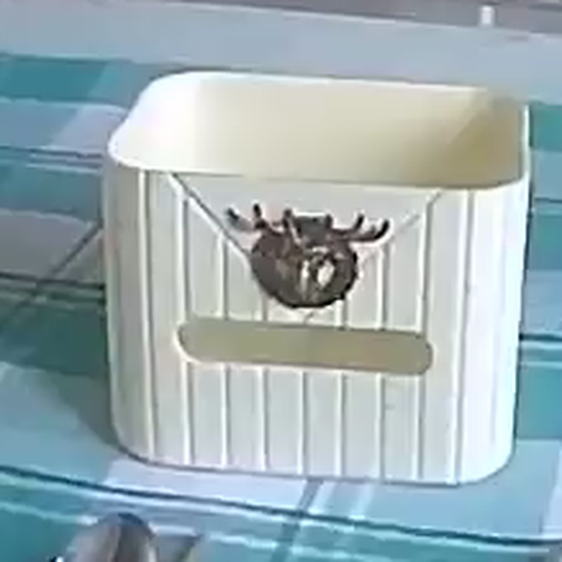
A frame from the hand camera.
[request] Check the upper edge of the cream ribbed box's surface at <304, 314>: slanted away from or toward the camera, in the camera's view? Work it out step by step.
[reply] Normal (right, down, forward): [-0.13, 0.42, -0.90]
Result: Toward.
